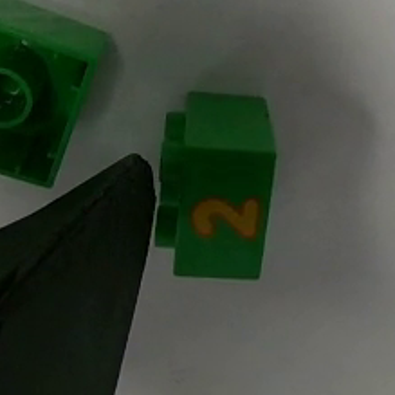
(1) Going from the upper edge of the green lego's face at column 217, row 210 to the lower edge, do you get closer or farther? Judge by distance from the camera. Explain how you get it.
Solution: Normal (right, down, forward): x=0.00, y=0.47, z=-0.88
Result: Farther.
